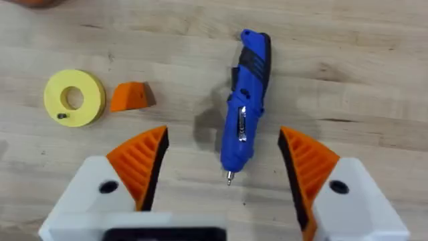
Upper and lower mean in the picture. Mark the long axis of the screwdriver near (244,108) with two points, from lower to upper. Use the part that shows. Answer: (228,183) and (260,31)
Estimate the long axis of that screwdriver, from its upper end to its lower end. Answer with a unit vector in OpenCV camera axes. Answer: x=-0.20, y=0.98, z=0.05
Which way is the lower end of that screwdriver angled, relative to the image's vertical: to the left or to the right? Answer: To the left
